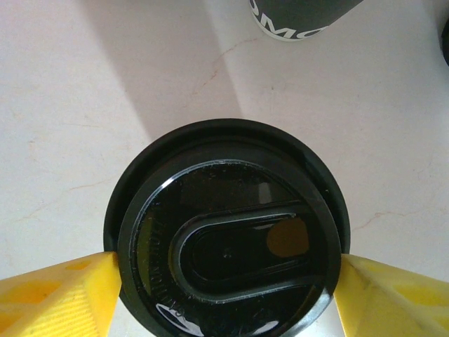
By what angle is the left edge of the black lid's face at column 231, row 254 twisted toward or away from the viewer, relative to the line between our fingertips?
0 degrees
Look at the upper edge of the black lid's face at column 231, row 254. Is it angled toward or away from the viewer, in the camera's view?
Toward
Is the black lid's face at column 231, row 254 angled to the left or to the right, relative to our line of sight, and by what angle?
Right by 1 degree
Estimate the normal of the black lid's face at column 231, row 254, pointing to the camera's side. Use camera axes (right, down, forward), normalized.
[-0.01, 0.12, -0.99]
